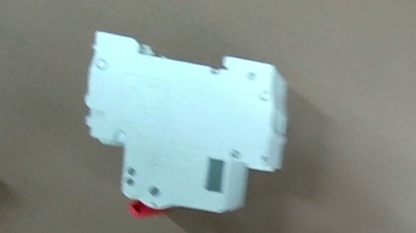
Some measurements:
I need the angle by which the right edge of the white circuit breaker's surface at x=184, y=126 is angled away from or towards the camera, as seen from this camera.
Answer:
towards the camera by 18°
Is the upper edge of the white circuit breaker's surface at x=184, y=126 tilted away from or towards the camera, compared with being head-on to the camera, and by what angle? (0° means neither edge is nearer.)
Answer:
away from the camera by 5°
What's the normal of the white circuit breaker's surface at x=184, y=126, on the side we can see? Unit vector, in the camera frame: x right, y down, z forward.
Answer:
x=-0.27, y=-0.10, z=-0.96
